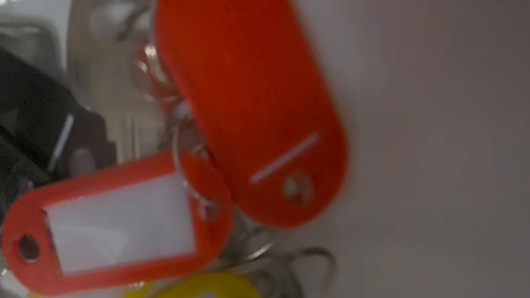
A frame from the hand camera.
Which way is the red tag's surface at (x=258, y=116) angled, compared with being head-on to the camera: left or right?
Right.
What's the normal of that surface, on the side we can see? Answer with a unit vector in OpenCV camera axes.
x=0.34, y=-0.06, z=-0.94
